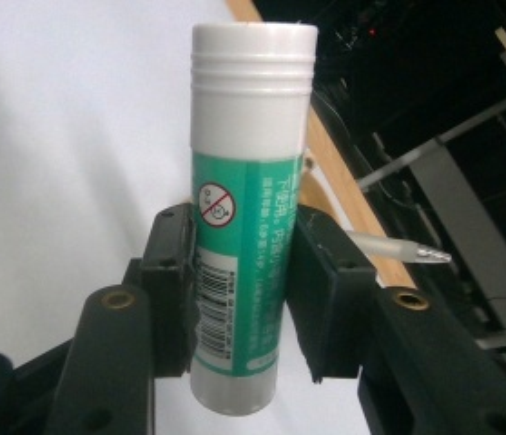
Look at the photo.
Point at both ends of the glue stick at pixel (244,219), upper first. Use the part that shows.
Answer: (256,24) and (232,414)
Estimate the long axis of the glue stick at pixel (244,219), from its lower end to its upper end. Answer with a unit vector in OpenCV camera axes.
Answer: [0.06, -0.94, -0.34]
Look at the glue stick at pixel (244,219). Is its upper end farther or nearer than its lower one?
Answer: Nearer.
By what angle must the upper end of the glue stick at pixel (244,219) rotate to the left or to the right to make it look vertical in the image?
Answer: Turn it 3 degrees left.
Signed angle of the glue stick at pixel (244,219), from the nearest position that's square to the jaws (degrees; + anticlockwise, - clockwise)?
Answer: -1
